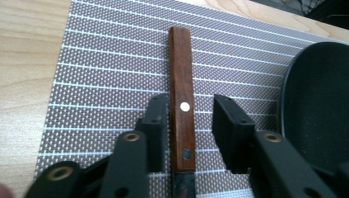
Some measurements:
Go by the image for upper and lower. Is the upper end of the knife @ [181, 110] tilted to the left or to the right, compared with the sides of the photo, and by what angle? 1° to the left
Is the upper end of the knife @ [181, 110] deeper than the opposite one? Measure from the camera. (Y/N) Y
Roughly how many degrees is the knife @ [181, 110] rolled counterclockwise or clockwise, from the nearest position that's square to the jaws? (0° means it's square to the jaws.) 1° counterclockwise
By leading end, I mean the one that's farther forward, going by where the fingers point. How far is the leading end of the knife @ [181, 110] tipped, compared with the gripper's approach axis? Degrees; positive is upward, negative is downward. 51
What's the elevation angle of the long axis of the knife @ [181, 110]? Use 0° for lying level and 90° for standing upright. 1°
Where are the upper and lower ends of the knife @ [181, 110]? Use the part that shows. [180, 27] and [183, 197]
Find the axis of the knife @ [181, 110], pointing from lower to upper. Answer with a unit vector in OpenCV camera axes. x=0.00, y=-0.93, z=0.36
